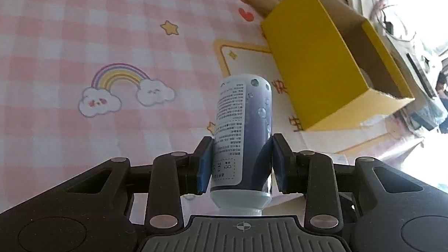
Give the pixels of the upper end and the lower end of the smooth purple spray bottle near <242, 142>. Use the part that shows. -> <247, 73> and <236, 210>
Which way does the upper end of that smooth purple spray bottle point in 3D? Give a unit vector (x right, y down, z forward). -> [0.11, -0.91, 0.40]
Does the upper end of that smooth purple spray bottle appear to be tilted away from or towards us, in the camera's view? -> Away.
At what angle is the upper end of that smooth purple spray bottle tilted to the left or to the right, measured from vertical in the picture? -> 5 deg right.
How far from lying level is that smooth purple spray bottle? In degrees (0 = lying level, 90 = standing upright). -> 9 deg.
